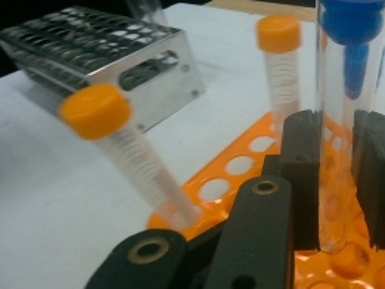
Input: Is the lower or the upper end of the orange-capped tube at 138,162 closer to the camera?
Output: the upper end
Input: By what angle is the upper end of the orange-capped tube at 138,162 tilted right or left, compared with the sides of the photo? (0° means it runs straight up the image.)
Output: left by 39°
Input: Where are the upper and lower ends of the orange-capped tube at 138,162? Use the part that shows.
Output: 80,90 and 190,225
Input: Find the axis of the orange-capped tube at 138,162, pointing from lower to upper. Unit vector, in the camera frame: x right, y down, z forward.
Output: x=-0.37, y=-0.67, z=-0.64
